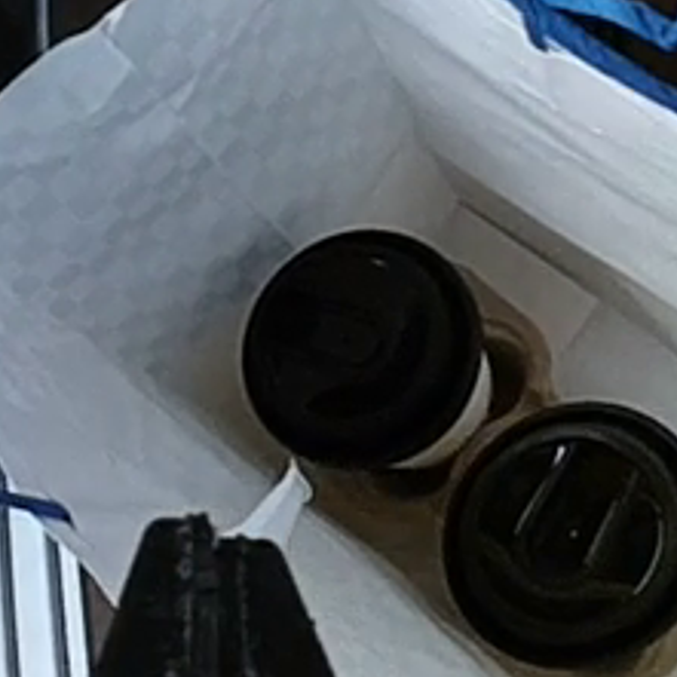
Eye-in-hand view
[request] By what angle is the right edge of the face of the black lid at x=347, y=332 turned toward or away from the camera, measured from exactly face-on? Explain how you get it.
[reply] Normal (right, down, forward): [-0.32, -0.25, -0.91]
Result: Toward the camera by 19°
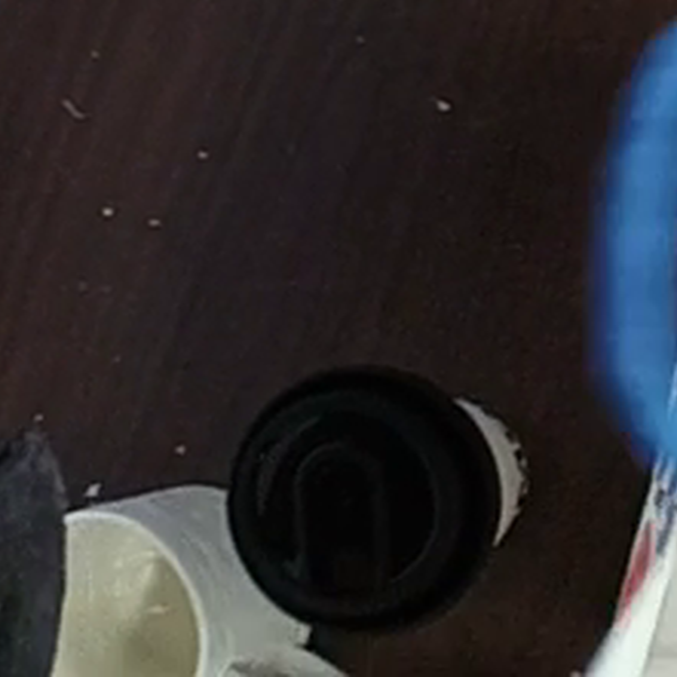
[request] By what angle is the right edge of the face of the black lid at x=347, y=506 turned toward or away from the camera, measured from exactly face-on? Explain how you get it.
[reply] Normal (right, down, forward): [-0.38, -0.09, -0.92]
Result: Toward the camera by 22°
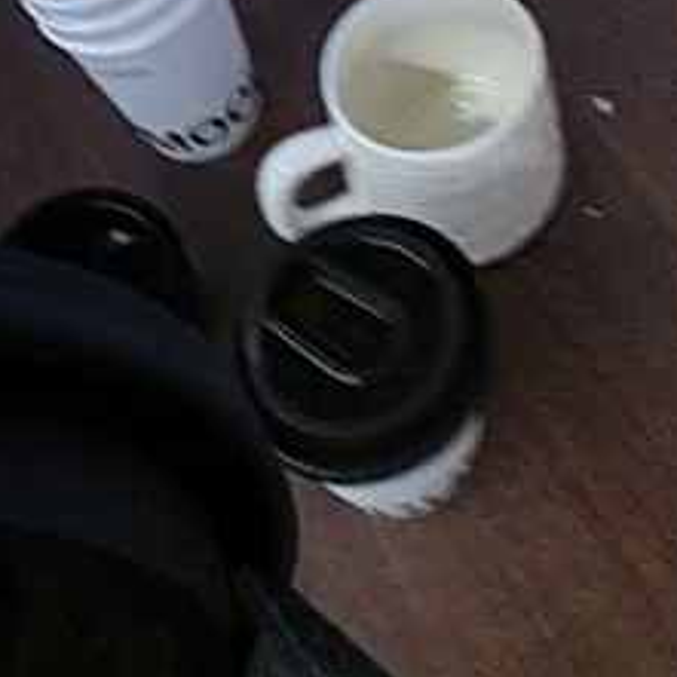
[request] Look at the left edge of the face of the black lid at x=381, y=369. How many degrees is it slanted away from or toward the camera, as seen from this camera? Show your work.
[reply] Normal (right, down, forward): [-0.14, -0.35, -0.93]
Result: Away from the camera by 6°
